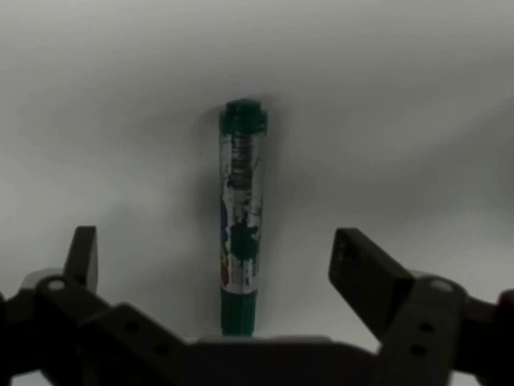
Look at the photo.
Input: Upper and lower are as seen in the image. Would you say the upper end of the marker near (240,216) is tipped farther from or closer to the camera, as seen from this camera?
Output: Closer
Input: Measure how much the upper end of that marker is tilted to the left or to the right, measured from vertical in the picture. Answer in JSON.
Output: {"direction": "none", "degrees": 0}
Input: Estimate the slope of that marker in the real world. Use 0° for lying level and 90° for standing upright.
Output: 2°
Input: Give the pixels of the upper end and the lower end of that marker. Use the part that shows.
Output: (241,99) and (239,337)
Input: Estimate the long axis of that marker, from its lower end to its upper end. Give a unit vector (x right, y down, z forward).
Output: x=0.02, y=-0.93, z=-0.36
